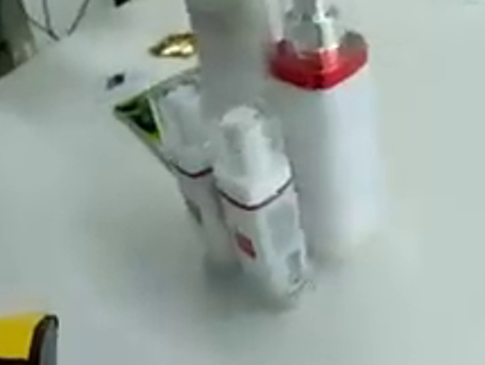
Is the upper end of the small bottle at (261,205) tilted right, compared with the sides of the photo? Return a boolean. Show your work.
Ends: upper (238,107); lower (285,303)
Result: False
